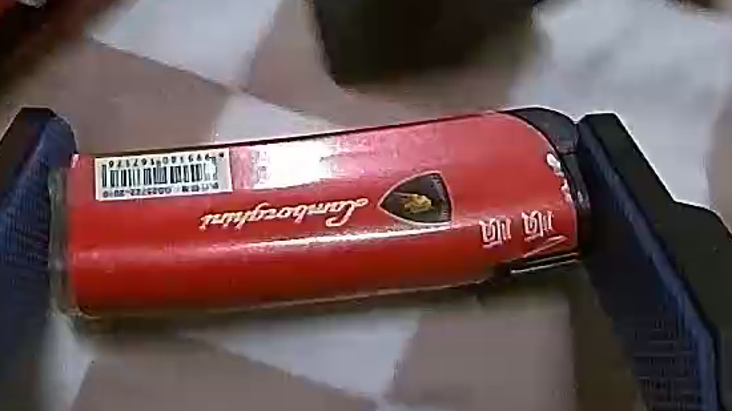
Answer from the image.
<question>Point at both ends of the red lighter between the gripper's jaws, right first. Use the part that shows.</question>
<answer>x=580, y=176 and x=48, y=246</answer>
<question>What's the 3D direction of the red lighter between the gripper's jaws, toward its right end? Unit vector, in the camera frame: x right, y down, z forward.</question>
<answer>x=0.98, y=-0.14, z=0.11</answer>
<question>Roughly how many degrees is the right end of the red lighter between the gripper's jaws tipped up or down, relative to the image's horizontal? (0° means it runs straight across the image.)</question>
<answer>7° up.</answer>
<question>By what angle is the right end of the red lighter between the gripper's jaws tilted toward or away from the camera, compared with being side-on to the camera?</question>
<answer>3° away.</answer>
